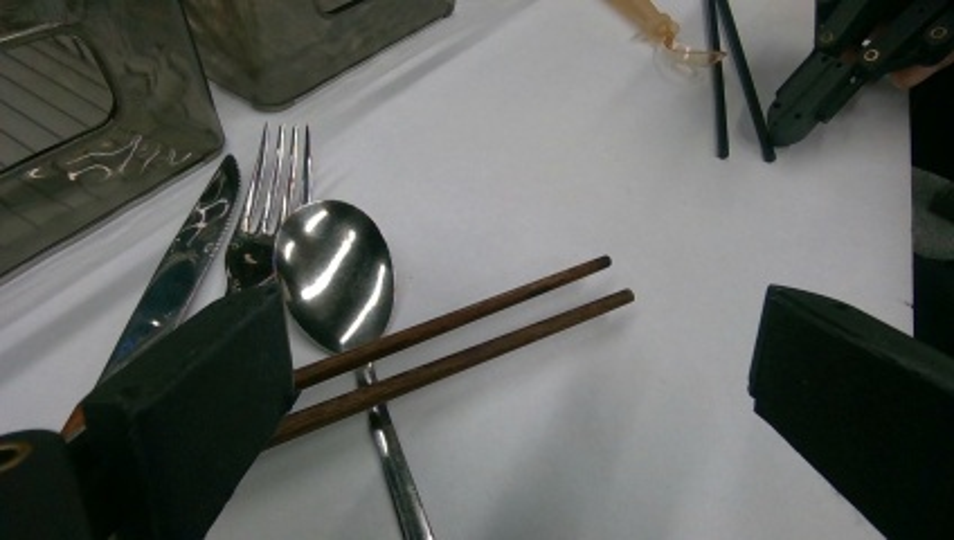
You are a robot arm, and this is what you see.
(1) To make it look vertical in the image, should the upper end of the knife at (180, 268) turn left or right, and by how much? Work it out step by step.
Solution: Ends: upper (242, 161); lower (112, 387)
Result: turn it 30 degrees left
